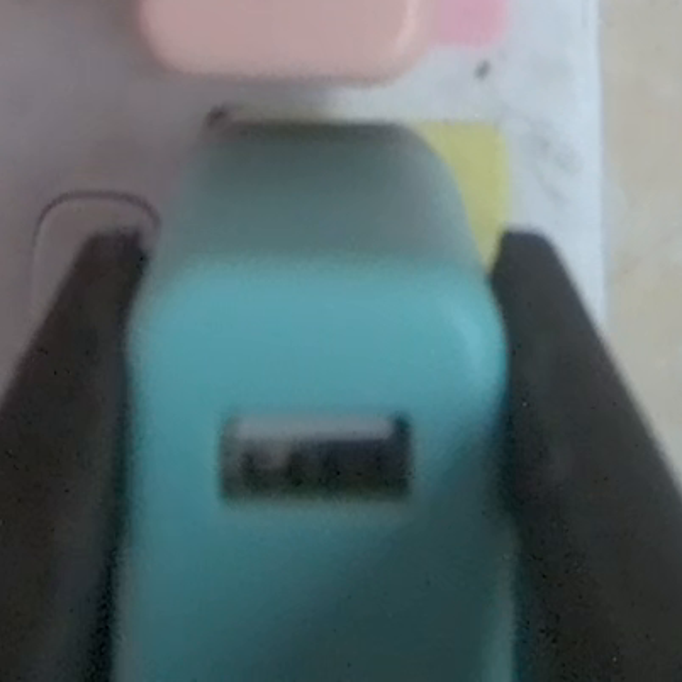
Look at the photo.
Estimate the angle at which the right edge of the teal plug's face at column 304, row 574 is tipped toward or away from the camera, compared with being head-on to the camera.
0 degrees

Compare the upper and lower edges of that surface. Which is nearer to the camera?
upper

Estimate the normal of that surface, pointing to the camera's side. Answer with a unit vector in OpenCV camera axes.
x=0.03, y=0.38, z=-0.92

